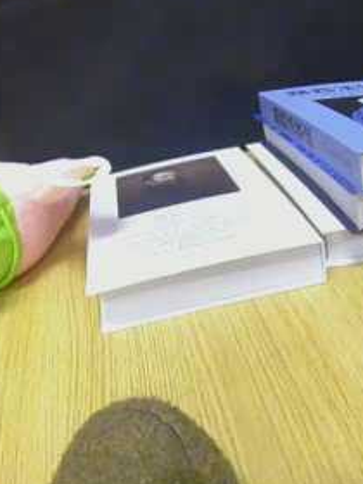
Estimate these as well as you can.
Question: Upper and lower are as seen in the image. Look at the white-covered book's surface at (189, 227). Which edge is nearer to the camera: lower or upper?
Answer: the lower edge

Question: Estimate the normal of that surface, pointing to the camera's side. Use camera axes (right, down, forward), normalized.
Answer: x=-0.22, y=-0.87, z=-0.45

